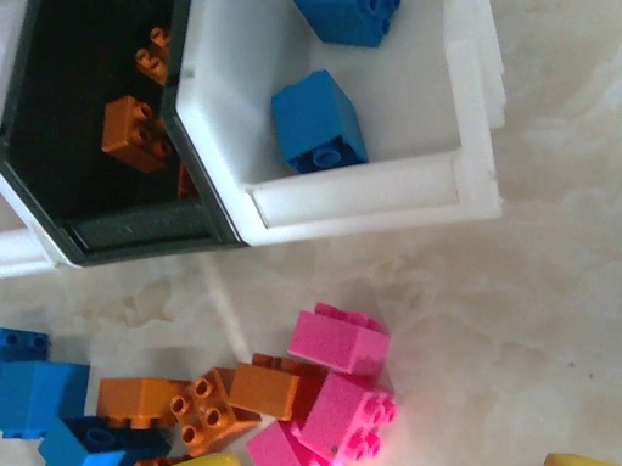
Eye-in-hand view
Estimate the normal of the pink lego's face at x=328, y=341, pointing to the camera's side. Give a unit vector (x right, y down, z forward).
[-0.52, -0.34, -0.78]
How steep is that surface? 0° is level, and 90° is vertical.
2 degrees.
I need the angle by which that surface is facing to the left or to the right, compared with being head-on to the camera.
Left by 30 degrees.
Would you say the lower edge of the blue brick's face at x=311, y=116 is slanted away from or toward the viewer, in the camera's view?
Toward.
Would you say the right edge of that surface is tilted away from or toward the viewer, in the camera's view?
Toward.
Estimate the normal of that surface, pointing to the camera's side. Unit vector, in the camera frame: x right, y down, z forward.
[-0.48, -0.32, -0.82]
